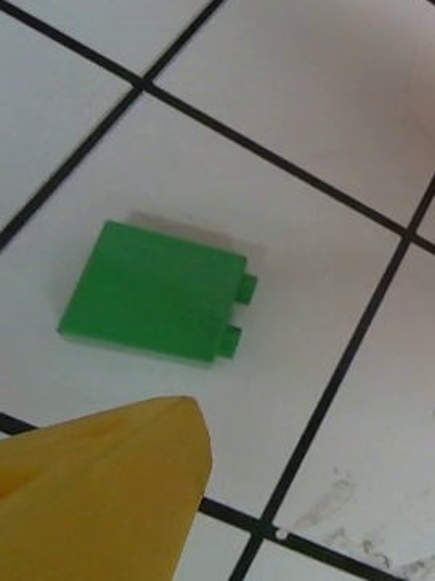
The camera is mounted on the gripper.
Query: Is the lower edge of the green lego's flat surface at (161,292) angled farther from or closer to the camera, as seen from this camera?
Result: closer
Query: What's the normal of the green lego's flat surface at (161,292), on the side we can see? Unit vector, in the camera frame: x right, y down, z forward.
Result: x=0.05, y=-0.21, z=-0.98
